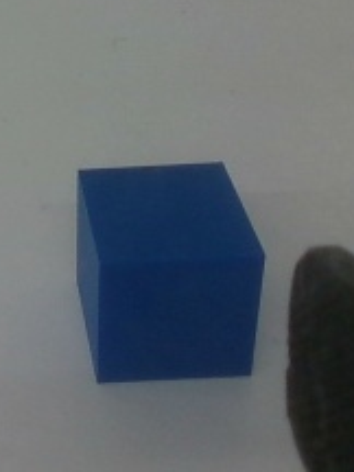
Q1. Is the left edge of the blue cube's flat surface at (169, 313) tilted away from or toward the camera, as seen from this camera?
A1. Toward

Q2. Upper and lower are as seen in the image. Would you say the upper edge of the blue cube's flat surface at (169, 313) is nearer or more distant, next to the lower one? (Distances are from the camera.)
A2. Nearer

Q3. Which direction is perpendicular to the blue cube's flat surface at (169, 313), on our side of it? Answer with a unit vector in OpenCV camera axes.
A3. x=0.17, y=0.68, z=-0.72

